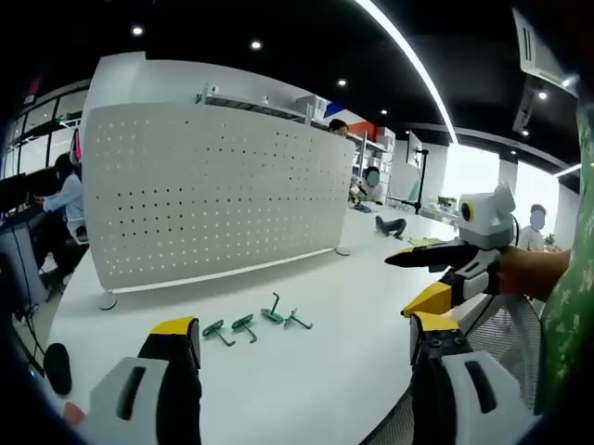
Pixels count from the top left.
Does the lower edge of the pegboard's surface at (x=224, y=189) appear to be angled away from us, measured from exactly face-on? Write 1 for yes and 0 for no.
1

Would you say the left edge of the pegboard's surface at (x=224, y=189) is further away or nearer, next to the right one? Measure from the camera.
Nearer.

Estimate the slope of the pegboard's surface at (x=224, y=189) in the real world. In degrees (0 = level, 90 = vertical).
90 degrees.

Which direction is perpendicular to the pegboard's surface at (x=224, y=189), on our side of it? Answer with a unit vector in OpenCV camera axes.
(0.61, 0.28, -0.74)

